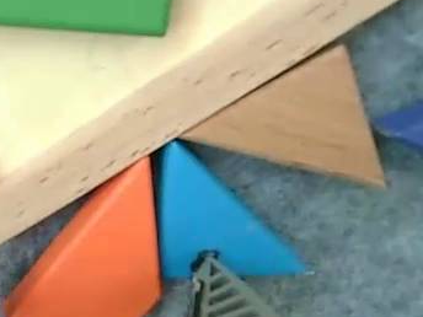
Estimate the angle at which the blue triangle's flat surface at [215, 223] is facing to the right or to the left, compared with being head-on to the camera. right by 21 degrees
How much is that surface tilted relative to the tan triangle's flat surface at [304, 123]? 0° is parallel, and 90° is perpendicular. 1 degree
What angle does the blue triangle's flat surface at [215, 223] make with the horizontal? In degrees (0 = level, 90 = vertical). 2 degrees
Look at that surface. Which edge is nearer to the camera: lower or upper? upper
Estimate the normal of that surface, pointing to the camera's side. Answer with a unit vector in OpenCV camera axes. x=0.32, y=0.36, z=-0.87
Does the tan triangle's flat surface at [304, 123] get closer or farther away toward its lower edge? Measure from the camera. farther away
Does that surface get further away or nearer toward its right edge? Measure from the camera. further away
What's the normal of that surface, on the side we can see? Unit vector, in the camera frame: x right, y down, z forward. x=0.32, y=0.38, z=-0.87
